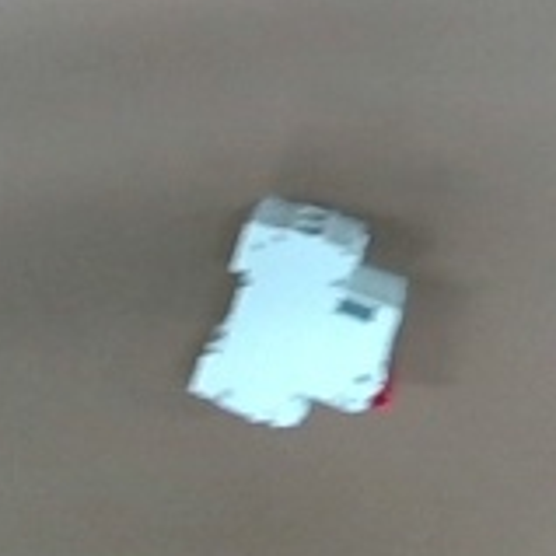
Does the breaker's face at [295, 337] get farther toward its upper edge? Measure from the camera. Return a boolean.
false
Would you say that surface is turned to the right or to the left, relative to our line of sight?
to the left
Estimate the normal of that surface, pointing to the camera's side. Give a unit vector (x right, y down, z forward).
[-0.15, 0.33, -0.93]
